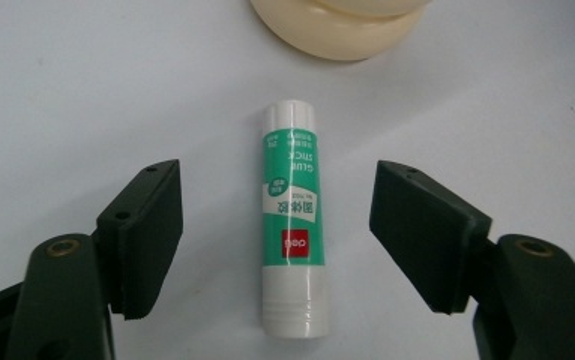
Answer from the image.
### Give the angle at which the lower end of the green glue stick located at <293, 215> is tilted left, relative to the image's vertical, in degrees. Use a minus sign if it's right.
-2

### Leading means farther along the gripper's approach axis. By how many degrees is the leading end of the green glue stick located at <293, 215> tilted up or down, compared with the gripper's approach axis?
up by 58°

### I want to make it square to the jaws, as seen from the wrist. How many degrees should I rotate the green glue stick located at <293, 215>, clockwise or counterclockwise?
0°

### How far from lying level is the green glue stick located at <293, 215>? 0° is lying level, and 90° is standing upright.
2°

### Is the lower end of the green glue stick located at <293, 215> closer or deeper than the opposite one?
closer

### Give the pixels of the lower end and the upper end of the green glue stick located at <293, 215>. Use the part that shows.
<296, 338> and <289, 100>

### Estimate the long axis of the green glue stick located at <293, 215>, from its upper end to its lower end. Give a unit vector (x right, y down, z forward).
[0.03, 0.97, -0.24]

